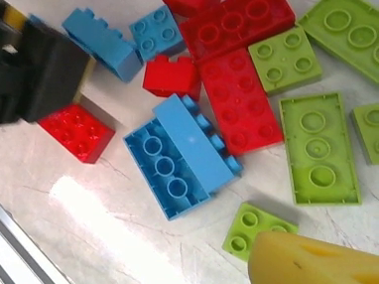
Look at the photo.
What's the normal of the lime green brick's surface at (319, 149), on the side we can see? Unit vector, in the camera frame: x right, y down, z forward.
[-0.27, -0.08, -0.96]
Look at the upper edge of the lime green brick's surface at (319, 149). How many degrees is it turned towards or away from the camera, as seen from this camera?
away from the camera by 4 degrees
